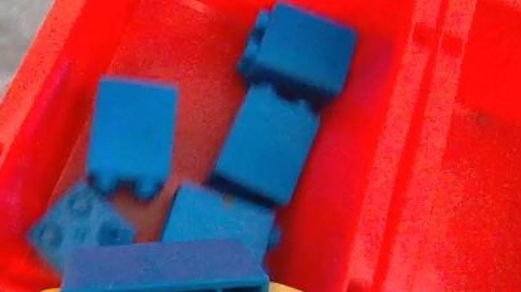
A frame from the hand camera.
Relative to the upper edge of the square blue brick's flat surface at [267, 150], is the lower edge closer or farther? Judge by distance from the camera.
Closer
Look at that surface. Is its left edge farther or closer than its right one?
Closer
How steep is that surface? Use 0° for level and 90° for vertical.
1°
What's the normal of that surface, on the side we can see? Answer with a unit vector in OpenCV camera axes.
(0.27, -0.25, -0.93)
